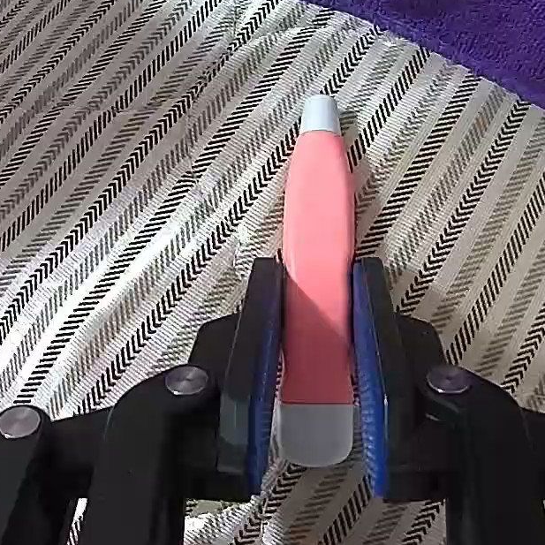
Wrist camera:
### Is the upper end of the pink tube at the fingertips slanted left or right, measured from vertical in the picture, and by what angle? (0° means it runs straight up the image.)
Right by 1 degree.

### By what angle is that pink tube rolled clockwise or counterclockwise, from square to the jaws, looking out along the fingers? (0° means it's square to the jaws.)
Clockwise by 1 degree.

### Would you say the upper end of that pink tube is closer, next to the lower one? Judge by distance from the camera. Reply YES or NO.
NO

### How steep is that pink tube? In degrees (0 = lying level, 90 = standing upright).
2 degrees.

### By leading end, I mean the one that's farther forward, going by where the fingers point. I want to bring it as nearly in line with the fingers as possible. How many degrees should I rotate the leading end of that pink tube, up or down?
Turn it down by 47 degrees.

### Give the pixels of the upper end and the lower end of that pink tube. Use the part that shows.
<319, 94> and <315, 467>

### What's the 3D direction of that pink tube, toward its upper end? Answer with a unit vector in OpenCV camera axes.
(0.04, -0.97, 0.23)

